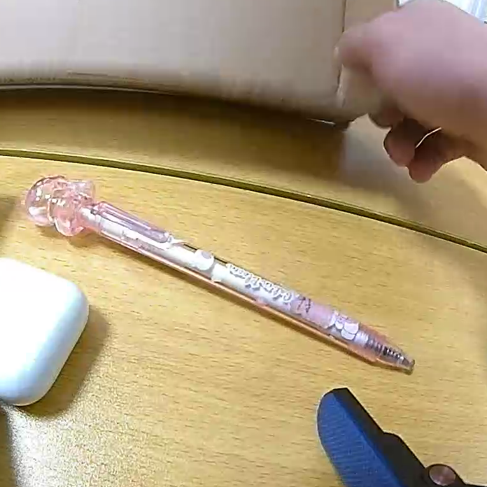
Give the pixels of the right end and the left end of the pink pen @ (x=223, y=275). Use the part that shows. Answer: (x=414, y=366) and (x=27, y=190)
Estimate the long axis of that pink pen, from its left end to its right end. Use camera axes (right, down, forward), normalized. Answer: (0.92, 0.40, -0.04)
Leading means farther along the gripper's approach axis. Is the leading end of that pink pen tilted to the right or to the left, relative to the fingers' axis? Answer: Left
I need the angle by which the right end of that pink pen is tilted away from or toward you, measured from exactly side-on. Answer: Toward by 4 deg
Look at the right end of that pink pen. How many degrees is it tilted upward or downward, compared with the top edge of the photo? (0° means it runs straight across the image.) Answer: Down by 25 deg
